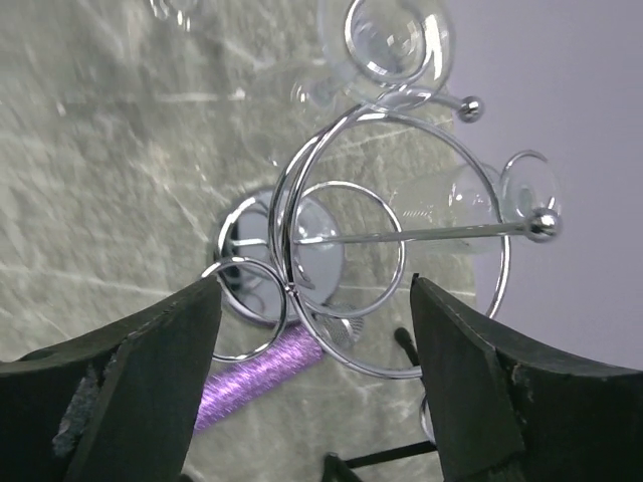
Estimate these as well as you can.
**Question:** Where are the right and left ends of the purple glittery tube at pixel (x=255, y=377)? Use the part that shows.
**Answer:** (x=314, y=338) and (x=189, y=419)

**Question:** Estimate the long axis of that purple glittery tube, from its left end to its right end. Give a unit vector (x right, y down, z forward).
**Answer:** (0.82, -0.46, 0.33)

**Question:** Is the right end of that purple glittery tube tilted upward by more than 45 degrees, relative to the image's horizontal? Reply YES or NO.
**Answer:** NO

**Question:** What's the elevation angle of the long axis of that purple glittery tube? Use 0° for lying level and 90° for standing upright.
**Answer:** 3 degrees

